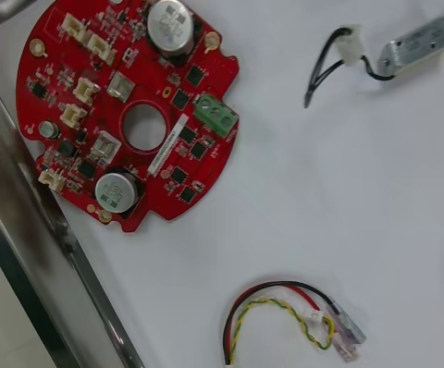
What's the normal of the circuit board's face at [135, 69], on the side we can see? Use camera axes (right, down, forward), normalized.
x=0.01, y=0.10, z=-0.99

